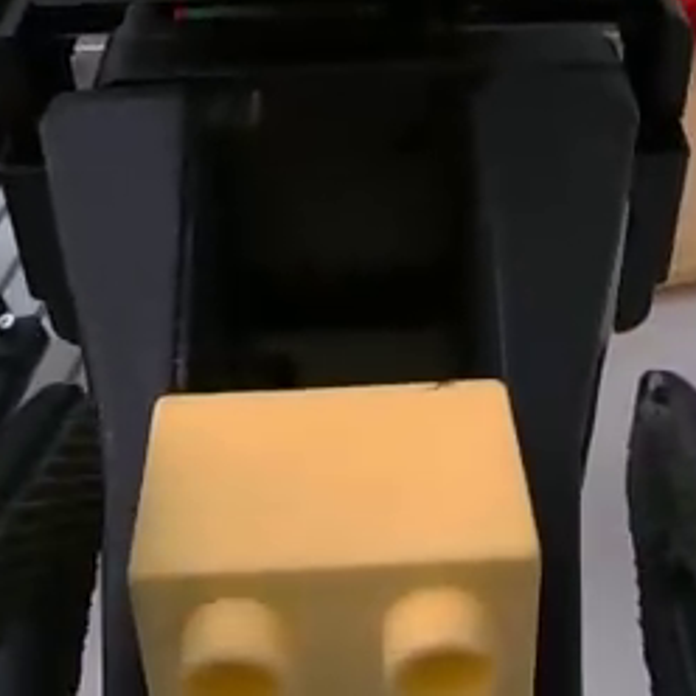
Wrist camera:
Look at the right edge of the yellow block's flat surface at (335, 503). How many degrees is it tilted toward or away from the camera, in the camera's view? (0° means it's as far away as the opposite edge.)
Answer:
Toward by 4 degrees
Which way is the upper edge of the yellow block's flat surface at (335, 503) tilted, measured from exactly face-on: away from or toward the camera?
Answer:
Away
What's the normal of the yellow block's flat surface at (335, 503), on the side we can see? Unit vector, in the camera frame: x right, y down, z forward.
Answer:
(-0.04, -0.68, -0.73)
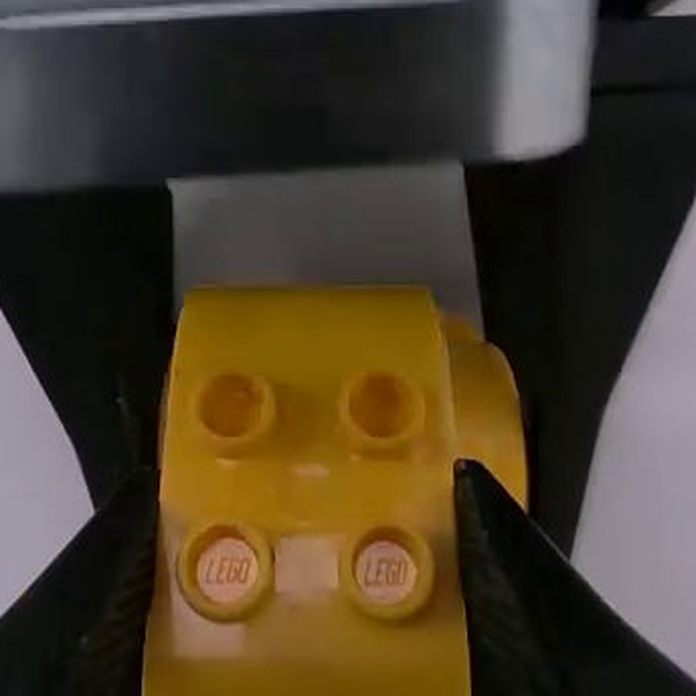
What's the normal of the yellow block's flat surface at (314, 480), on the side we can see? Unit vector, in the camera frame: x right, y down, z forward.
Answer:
(0.04, -0.41, -0.91)
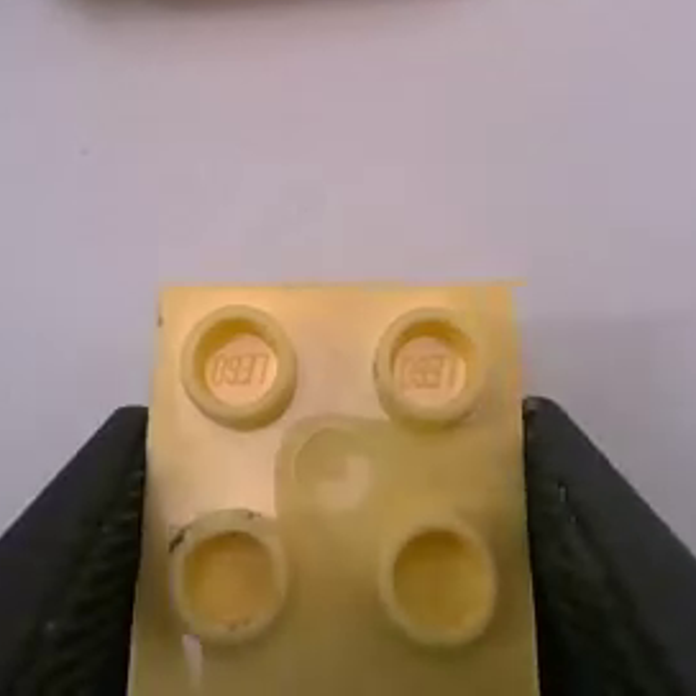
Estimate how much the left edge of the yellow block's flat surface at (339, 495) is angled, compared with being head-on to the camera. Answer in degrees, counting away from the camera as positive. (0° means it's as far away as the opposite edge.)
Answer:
2
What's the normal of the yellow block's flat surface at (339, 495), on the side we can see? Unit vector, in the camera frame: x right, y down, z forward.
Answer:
(-0.02, -0.15, -0.99)
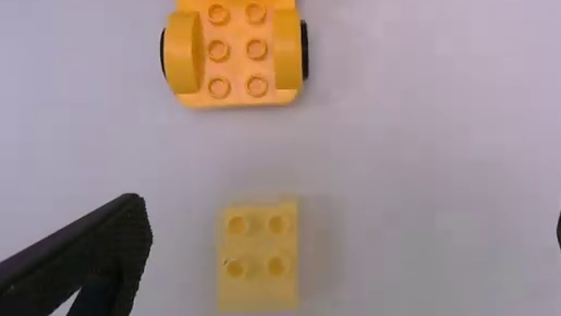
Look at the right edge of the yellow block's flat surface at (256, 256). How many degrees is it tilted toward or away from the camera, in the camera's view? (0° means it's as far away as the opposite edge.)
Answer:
Toward by 6 degrees
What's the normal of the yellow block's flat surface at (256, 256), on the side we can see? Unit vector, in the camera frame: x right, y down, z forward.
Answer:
(-0.05, 0.02, -1.00)
